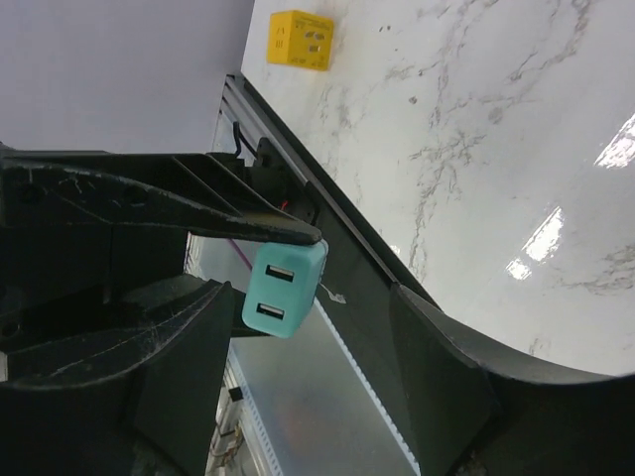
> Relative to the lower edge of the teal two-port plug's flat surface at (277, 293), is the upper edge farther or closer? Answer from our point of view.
closer
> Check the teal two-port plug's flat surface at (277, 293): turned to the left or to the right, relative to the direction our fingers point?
left
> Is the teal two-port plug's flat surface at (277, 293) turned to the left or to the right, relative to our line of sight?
left
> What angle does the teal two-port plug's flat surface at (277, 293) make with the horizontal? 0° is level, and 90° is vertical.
45 deg
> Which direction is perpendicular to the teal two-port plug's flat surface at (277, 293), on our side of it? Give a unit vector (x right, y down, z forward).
[-0.19, 0.12, -0.98]
